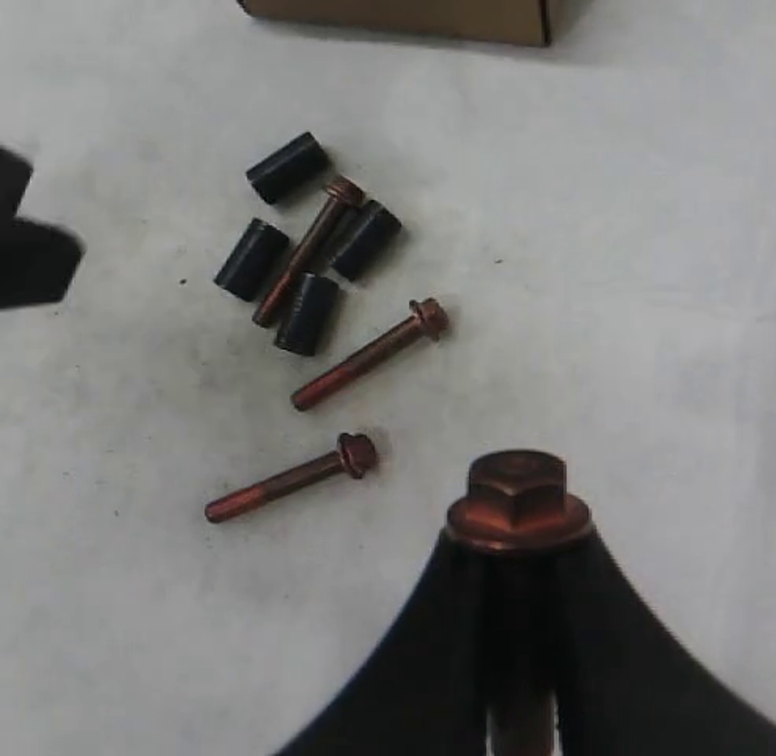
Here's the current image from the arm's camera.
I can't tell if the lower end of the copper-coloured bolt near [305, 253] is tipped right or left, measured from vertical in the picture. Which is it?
Left.
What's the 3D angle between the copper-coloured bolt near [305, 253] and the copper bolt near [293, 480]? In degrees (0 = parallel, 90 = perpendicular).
34°.
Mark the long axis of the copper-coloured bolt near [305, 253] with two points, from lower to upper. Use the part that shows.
[258, 324] and [352, 183]
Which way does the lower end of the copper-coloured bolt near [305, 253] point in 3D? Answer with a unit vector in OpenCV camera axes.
(-0.54, 0.83, 0.11)
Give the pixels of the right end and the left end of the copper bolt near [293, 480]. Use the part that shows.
[374, 445] and [206, 517]
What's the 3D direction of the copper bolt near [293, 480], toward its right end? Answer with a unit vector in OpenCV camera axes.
(0.88, -0.39, -0.27)
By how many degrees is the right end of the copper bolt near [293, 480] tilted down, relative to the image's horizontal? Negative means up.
-23
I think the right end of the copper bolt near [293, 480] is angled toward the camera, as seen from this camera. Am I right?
Yes.
